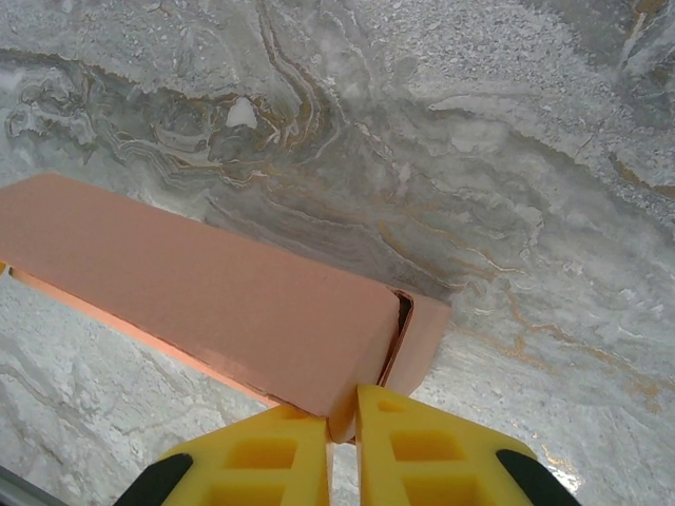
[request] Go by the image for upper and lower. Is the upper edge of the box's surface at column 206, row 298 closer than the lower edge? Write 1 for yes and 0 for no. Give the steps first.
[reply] Normal (right, down, forward): (-0.01, -0.76, -0.65)
Result: 0
